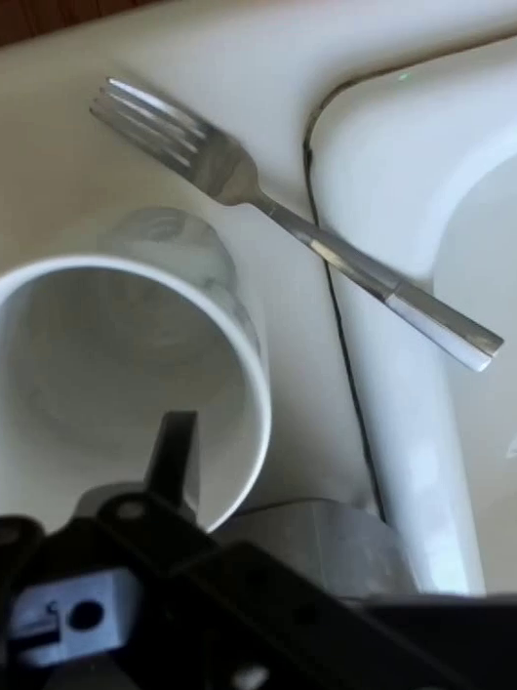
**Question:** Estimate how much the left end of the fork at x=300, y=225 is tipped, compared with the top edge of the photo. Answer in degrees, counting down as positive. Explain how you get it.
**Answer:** Ends: left x=101, y=87; right x=491, y=359
Result: -35

